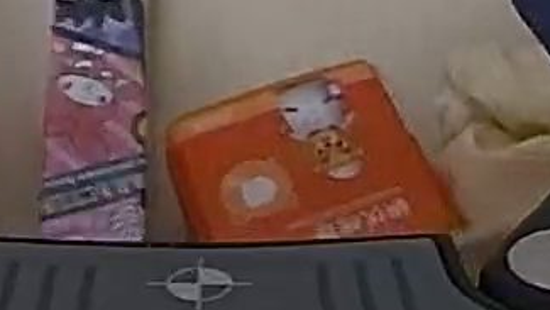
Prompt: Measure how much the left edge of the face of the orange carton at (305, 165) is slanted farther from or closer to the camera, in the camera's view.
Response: 1° farther from the camera

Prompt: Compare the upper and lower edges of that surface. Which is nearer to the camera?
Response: the lower edge

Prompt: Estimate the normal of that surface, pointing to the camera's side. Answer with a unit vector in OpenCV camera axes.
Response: x=-0.04, y=-0.39, z=-0.92

